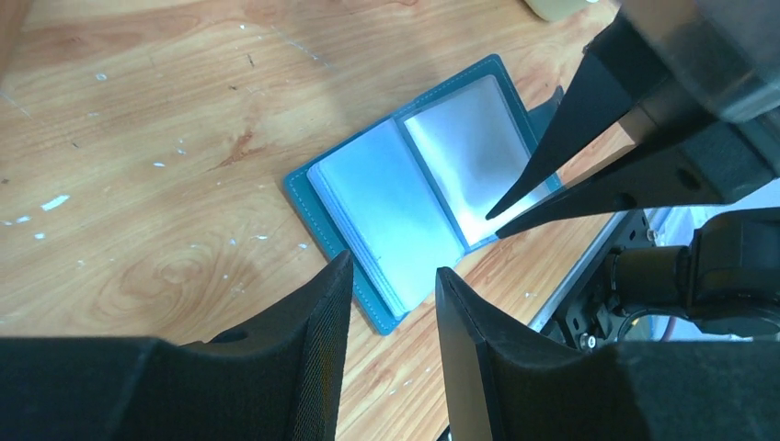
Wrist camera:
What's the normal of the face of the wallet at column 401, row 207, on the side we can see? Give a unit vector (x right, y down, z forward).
x=0.53, y=-0.11, z=-0.84
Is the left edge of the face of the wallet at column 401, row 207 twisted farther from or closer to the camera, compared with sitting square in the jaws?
Closer
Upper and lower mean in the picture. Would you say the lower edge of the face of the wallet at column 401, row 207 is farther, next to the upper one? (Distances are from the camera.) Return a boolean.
False
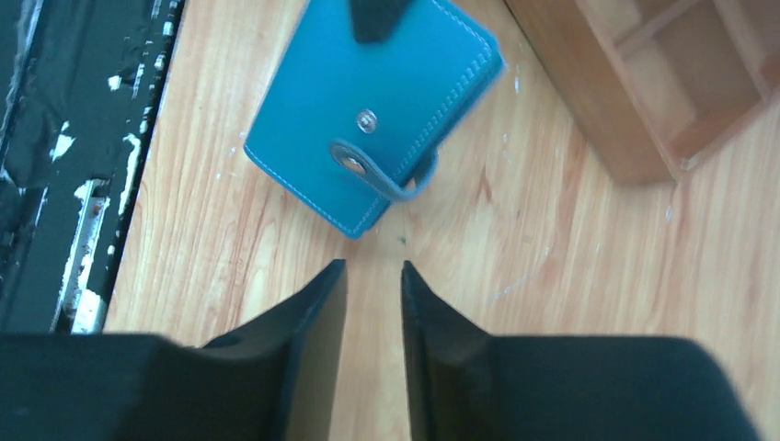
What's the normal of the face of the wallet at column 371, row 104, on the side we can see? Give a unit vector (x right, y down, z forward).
x=-0.36, y=0.31, z=-0.88
